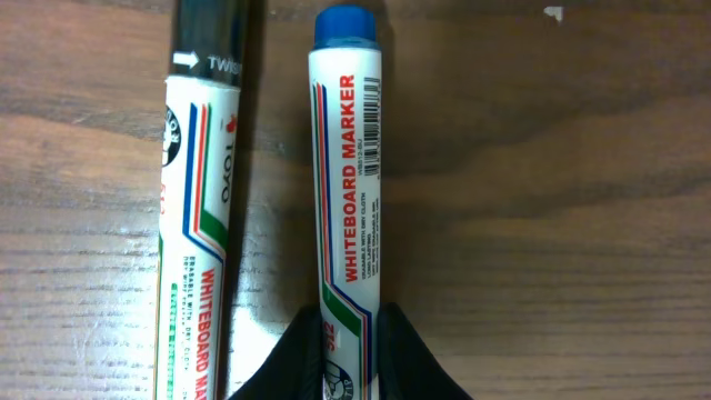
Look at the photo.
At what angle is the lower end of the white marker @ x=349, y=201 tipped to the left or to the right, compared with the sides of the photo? 2° right
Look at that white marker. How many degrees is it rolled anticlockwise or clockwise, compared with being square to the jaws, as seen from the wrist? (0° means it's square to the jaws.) 2° anticlockwise
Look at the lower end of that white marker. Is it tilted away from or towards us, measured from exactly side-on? away
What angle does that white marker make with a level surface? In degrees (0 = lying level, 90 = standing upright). 1°
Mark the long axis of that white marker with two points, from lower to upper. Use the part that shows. x=355, y=399 and x=342, y=6
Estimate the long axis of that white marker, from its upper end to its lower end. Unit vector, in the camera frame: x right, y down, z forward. (0.03, 0.98, 0.19)
